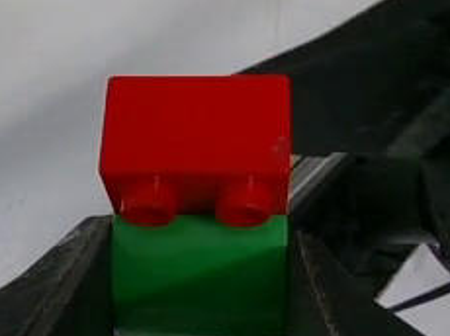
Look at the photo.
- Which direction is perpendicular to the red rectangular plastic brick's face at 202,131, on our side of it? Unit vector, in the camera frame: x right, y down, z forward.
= x=-0.02, y=-0.44, z=-0.90
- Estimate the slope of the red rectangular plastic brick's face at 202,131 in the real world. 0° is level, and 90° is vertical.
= 51°
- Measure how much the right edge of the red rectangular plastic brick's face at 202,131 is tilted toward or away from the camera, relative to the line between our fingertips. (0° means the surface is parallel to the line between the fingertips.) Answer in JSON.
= {"direction": "toward", "degrees": 1}
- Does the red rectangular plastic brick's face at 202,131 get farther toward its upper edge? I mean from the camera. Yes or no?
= yes
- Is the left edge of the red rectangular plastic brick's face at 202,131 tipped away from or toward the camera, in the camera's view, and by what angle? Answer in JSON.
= {"direction": "away", "degrees": 3}
